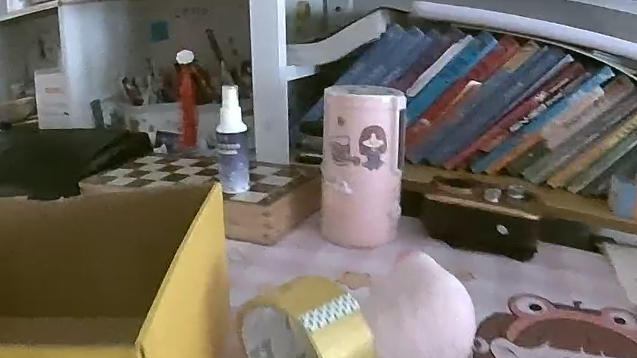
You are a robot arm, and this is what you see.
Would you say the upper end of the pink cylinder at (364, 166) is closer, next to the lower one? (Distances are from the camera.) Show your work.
Ends: upper (366, 85); lower (360, 247)
Axis, lower to upper (right, down, forward): (0.01, -0.96, -0.27)
Result: yes
